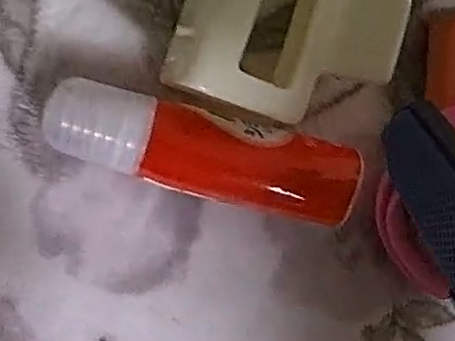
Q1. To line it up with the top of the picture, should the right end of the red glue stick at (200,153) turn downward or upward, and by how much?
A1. Turn it upward by 17 degrees

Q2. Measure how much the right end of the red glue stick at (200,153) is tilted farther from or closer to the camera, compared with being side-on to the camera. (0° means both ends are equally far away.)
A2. Farther from the camera by 10 degrees

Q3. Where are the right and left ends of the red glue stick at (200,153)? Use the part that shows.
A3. (356,196) and (47,101)

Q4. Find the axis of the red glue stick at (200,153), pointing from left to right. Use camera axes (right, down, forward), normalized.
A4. (0.93, 0.29, 0.21)

